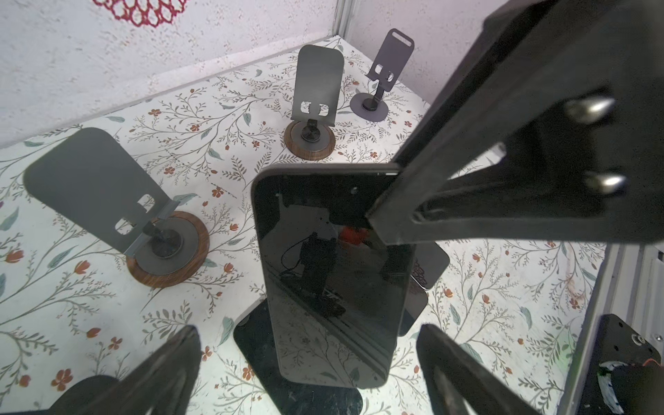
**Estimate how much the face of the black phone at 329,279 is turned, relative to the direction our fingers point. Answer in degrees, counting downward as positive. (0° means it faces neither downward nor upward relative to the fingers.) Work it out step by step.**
Normal (right, down, forward): (-0.03, 0.46, -0.89)
Fingers: (-0.09, -0.46, 0.89)
Result: 1

